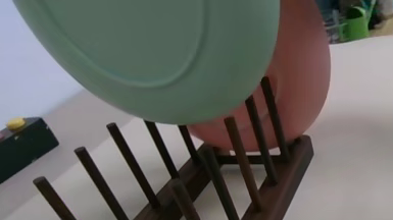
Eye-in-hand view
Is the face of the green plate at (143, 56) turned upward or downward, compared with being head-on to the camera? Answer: Downward
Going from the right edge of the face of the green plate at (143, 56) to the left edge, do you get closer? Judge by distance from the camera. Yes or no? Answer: No
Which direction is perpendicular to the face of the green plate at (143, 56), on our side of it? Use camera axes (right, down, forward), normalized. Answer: x=-0.51, y=0.48, z=-0.72
